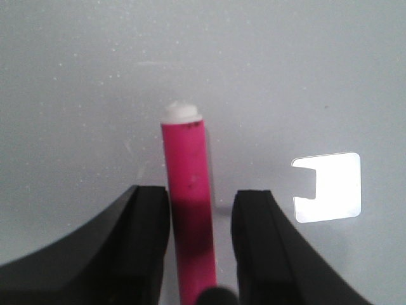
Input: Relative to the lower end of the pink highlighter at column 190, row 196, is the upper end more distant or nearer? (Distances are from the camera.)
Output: Nearer
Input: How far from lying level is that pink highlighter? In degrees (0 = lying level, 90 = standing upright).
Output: 3°
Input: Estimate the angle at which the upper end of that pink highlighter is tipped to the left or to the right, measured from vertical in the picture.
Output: 4° to the left
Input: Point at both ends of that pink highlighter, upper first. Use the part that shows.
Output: column 183, row 102 and column 198, row 304
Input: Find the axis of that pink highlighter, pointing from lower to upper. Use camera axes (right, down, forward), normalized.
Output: x=-0.06, y=-0.96, z=-0.28
